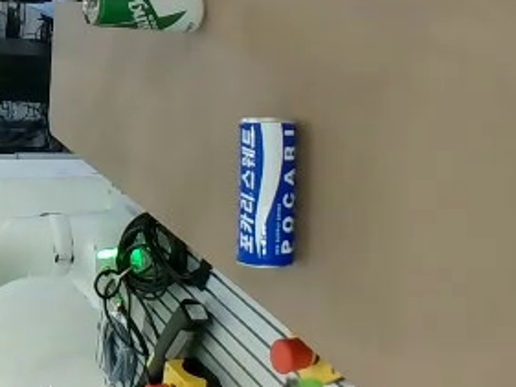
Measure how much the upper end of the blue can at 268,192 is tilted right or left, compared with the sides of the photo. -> 1 degree right.
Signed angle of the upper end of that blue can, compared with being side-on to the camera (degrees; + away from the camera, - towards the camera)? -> -3
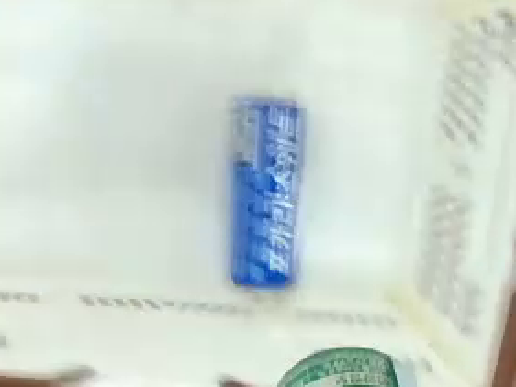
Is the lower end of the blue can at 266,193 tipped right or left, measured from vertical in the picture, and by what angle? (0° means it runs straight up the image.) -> 3 degrees left.
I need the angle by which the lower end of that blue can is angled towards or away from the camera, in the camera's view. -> 11 degrees away.
